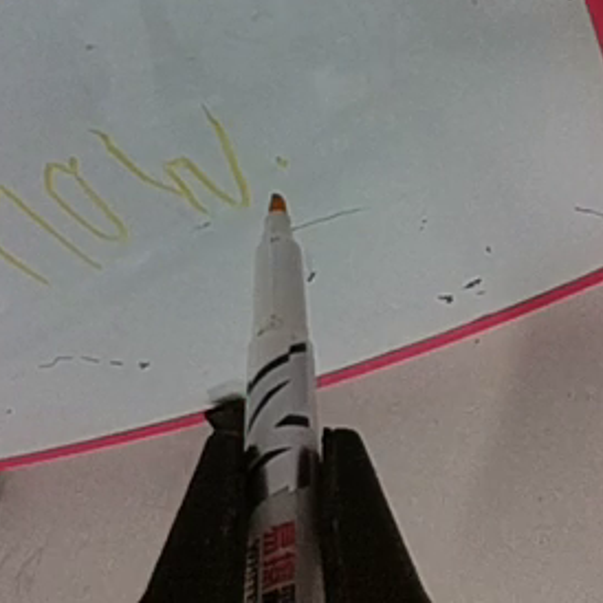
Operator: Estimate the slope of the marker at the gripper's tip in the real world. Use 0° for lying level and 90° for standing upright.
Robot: 29 degrees
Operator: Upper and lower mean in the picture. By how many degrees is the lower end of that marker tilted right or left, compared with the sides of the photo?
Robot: 0 degrees
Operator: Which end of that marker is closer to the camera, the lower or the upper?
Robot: Lower
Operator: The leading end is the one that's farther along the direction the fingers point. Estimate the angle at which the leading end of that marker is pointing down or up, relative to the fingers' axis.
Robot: Down by 4 degrees
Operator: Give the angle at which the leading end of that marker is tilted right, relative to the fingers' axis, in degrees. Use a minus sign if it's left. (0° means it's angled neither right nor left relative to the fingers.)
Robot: -1
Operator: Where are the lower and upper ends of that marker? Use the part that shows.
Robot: (283, 602) and (280, 194)
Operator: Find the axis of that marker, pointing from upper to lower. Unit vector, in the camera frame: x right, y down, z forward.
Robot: x=0.03, y=0.64, z=-0.77
